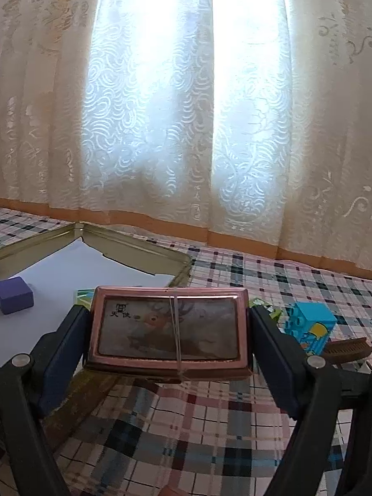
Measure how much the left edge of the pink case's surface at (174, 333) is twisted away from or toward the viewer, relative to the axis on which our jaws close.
5 deg away
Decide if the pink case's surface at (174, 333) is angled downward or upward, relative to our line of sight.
up
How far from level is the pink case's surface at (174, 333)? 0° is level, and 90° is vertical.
34 deg
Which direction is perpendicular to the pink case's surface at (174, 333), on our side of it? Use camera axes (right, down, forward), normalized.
x=-0.02, y=-0.58, z=-0.81
